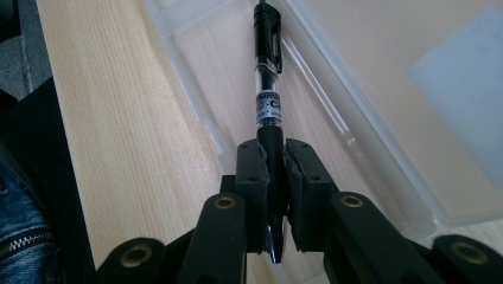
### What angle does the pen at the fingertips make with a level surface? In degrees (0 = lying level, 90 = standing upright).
5°

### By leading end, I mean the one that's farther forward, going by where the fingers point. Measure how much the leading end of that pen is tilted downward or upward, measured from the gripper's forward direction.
54° up

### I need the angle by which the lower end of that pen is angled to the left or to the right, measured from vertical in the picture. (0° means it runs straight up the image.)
4° right

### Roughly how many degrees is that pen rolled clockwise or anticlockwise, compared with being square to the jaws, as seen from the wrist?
3° anticlockwise

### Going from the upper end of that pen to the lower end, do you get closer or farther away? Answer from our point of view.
closer

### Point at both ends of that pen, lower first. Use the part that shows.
(280, 262) and (263, 0)

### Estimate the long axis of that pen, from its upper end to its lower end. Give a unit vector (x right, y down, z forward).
(0.04, 0.95, -0.31)

